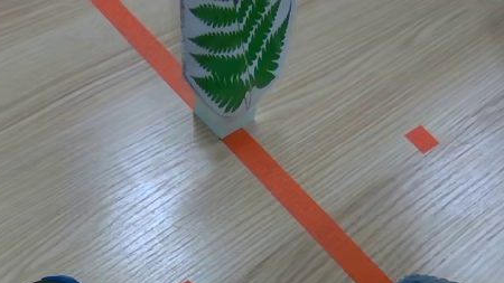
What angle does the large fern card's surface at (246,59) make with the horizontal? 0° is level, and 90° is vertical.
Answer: 74 degrees
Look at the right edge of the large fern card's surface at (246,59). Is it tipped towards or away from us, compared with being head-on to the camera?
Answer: Away from us
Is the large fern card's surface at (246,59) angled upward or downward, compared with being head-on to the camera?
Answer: Downward
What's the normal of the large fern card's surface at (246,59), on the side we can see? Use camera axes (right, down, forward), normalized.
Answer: (0.68, 0.44, -0.59)
